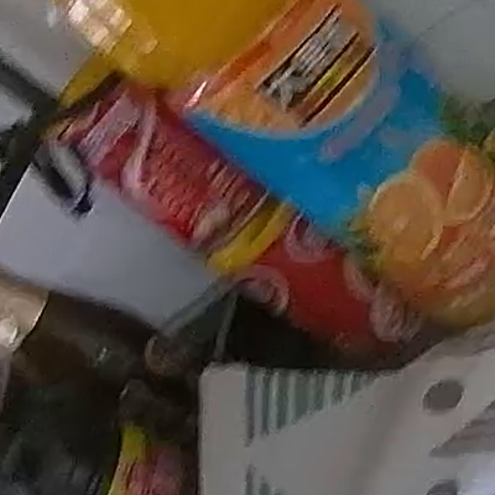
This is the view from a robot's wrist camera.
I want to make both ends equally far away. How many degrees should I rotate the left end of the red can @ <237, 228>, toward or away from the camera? Turn it away from the camera by 11°
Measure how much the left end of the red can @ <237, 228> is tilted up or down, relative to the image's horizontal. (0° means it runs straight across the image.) Up by 38°
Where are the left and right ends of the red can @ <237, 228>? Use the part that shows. <77, 103> and <398, 355>
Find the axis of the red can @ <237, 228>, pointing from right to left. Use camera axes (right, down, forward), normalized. [-0.77, -0.61, -0.20]
